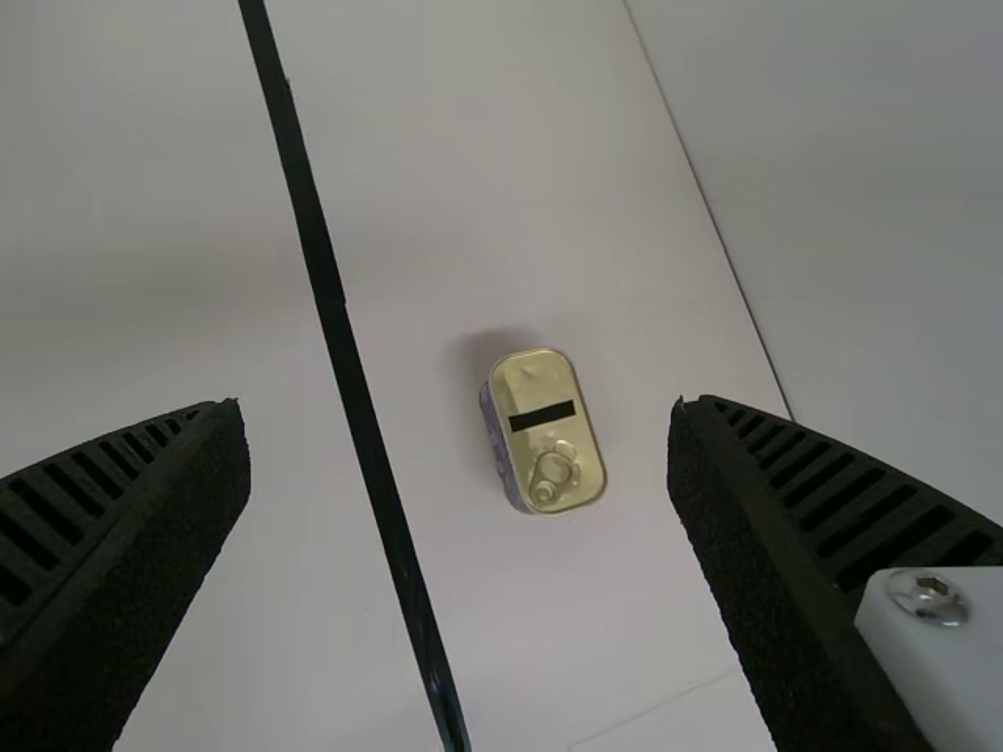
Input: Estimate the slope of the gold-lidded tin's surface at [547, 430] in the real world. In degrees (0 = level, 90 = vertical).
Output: 2 degrees
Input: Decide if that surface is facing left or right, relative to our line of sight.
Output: right
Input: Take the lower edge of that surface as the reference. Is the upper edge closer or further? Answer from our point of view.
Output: further
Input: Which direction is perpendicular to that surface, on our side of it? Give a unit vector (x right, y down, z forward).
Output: [0.20, -0.24, -0.95]
